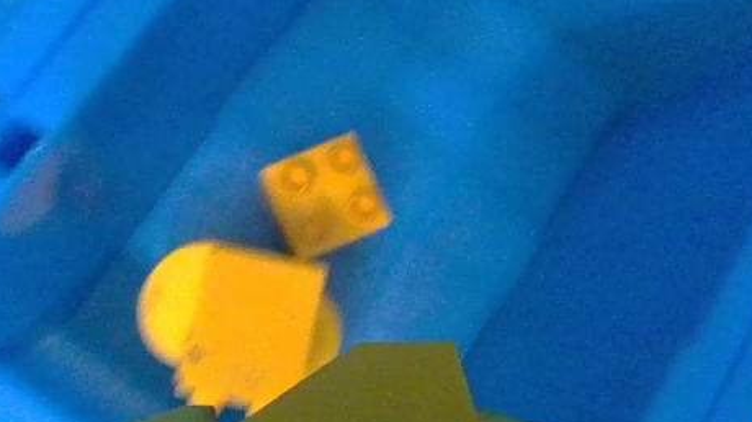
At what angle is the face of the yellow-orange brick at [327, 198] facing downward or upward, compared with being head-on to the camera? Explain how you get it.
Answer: Normal (right, down, forward): (0.19, -0.11, -0.98)
Result: Up by 8°
